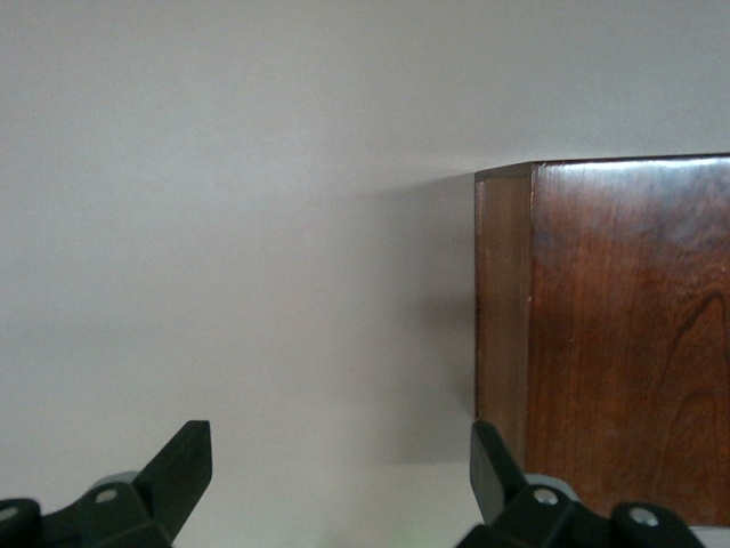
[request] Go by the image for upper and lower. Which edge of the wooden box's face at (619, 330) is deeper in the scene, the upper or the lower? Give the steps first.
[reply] Normal (right, down, forward): x=-0.03, y=0.18, z=-0.98
Result: The lower edge
